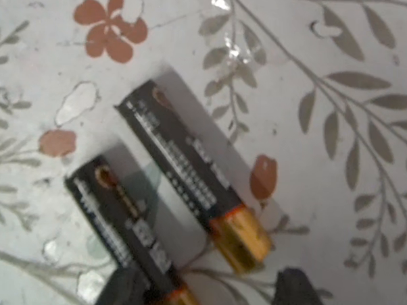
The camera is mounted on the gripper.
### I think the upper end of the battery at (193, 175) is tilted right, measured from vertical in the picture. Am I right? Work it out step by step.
Ends: upper (132, 91); lower (259, 265)
Result: no

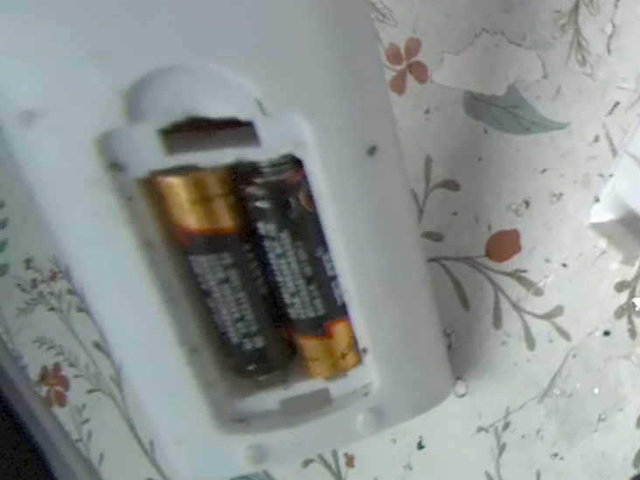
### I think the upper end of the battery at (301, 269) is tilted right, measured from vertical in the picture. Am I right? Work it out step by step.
Ends: upper (263, 160); lower (337, 375)
Result: no

